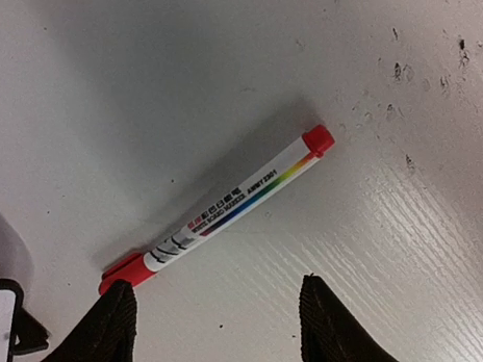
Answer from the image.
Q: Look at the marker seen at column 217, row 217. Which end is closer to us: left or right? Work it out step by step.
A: Ends: right column 330, row 134; left column 99, row 292
Axis, left to right (right, down, forward): (0.72, -0.54, -0.43)
Result: the right end
